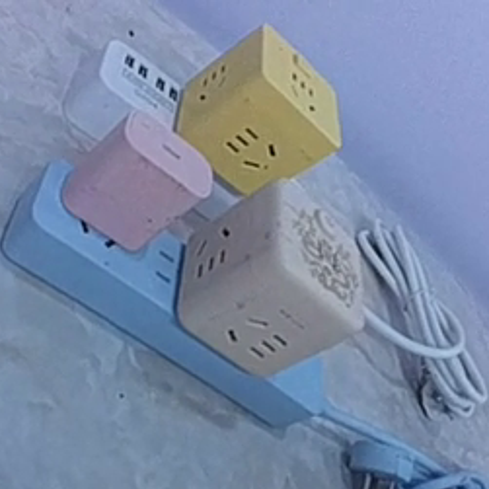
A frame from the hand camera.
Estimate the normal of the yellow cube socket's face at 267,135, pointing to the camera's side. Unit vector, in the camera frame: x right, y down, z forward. x=-0.04, y=0.69, z=-0.72
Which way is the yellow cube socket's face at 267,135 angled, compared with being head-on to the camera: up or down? Down.
